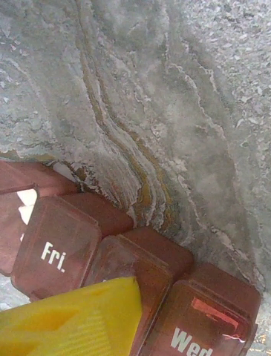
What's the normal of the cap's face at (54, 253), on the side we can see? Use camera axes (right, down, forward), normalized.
(-0.57, 0.03, -0.82)
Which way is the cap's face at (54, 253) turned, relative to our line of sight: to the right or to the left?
Left.
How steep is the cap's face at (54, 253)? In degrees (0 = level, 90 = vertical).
3 deg.
